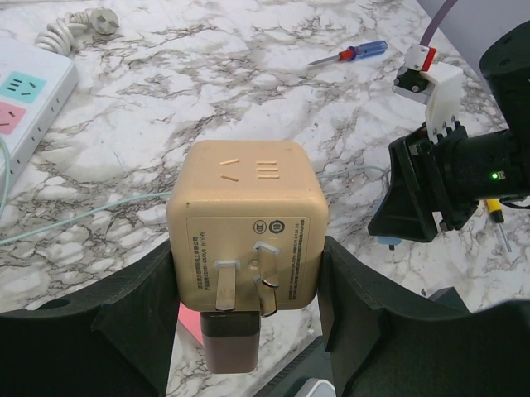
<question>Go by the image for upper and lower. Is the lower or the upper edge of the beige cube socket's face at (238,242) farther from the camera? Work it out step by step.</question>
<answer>Normal (right, down, forward): x=0.08, y=0.47, z=-0.88
Result: lower</answer>
